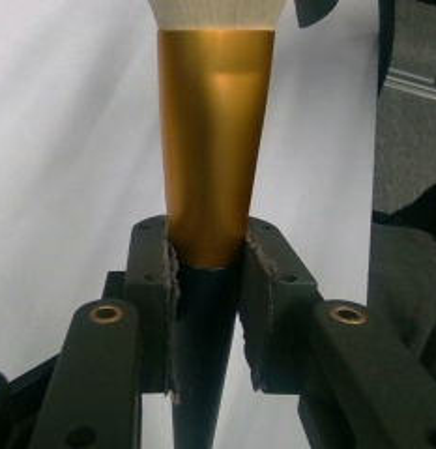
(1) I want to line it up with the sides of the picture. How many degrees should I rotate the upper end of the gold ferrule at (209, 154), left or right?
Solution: Turn it 2 degrees left.
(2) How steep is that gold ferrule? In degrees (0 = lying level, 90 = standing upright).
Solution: 55 degrees.
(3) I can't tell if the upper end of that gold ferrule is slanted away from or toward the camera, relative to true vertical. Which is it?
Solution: Away.
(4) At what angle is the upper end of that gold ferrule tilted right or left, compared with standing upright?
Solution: 15 degrees left.
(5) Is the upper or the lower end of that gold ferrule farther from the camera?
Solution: Lower.
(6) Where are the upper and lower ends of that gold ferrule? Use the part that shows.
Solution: (214, 30) and (205, 267)
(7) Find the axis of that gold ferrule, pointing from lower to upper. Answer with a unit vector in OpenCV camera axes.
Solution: x=0.05, y=-0.89, z=-0.44
